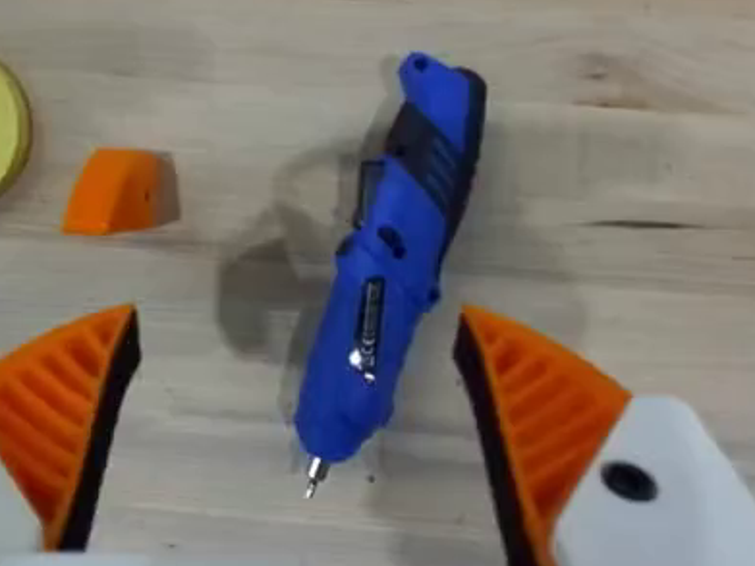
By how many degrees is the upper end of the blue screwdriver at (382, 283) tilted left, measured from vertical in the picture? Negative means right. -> -19
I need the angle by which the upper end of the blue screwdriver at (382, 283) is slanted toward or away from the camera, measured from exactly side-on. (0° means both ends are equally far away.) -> 3 degrees toward
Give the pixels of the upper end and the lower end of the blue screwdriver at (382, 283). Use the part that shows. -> (460, 64) and (307, 497)
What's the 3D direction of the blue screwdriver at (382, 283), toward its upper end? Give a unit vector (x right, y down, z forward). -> [0.33, -0.94, -0.05]
